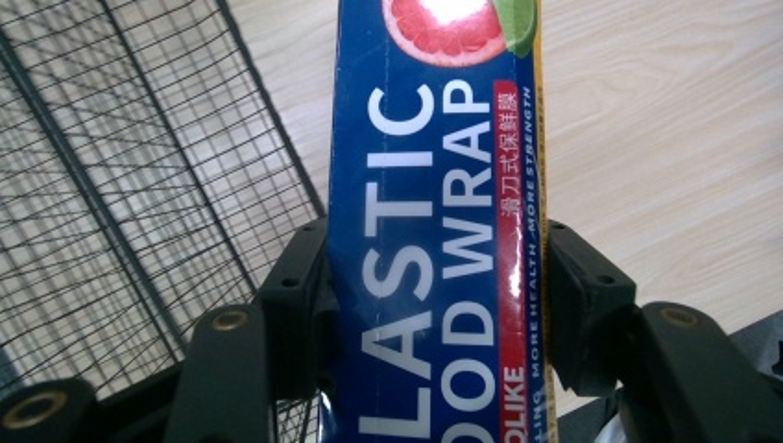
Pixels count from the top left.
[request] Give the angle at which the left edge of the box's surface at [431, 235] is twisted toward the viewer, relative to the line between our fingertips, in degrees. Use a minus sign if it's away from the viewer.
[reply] -8
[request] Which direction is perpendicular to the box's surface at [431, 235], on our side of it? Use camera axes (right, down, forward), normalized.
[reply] x=-0.14, y=-0.13, z=-0.98
